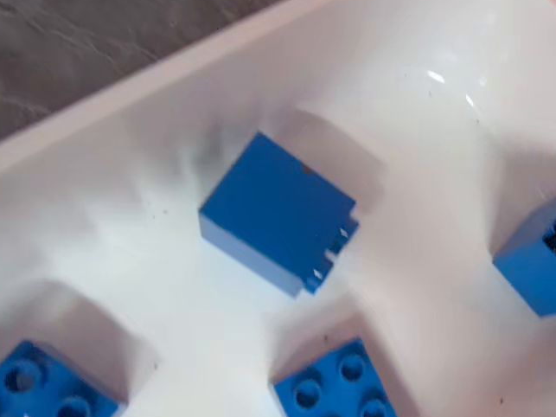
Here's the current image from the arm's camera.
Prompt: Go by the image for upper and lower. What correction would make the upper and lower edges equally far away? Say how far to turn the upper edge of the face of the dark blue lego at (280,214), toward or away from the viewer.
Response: turn it toward the viewer by 14 deg

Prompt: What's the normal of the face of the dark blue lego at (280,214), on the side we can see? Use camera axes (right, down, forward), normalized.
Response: (0.09, -0.25, -0.96)

